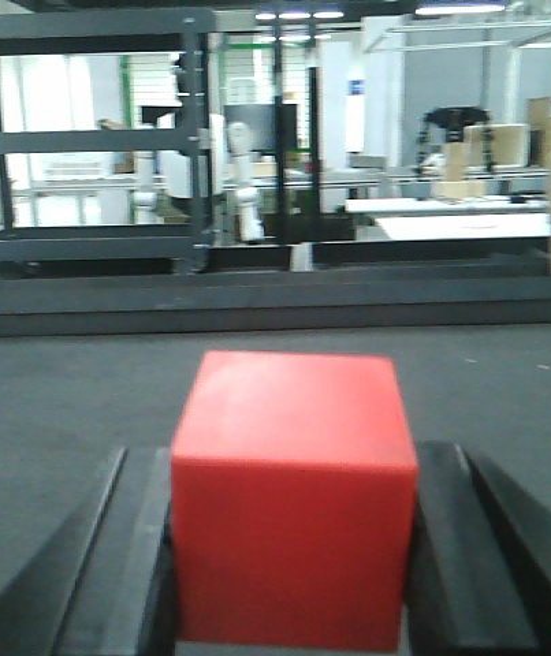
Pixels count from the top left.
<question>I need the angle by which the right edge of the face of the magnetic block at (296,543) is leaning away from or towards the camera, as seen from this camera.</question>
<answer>towards by 1 deg</answer>
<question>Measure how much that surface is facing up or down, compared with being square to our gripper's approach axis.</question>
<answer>down by 5 deg</answer>
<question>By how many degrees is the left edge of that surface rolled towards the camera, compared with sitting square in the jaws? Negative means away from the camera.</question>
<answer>-2</answer>
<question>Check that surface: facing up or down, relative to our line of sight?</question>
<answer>down</answer>
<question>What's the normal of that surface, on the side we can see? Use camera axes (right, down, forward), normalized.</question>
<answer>[-0.03, 0.47, -0.88]</answer>
